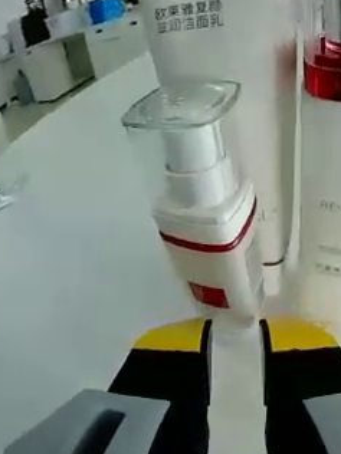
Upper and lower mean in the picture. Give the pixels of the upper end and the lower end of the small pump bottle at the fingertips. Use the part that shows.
x=167, y=85 and x=237, y=328

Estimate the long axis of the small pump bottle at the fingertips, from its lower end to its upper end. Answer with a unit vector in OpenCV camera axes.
x=-0.28, y=-0.78, z=-0.56

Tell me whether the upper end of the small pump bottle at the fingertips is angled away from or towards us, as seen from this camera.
Towards.

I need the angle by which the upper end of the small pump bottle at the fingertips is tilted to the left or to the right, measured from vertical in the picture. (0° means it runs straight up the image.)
Left by 16 deg.

